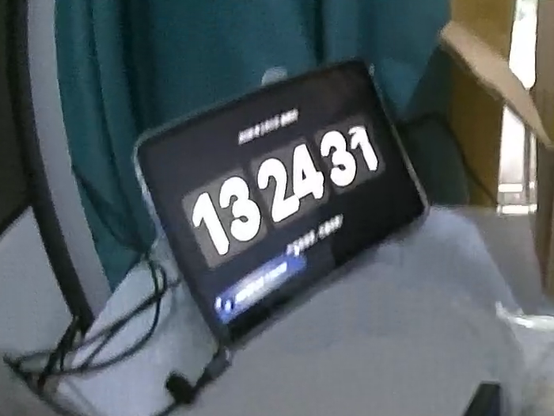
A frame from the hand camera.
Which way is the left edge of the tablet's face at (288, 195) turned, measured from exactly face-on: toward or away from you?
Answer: Toward me
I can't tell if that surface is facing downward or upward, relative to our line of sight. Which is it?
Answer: Upward
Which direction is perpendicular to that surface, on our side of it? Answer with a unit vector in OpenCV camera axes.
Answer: x=0.31, y=-0.21, z=-0.93
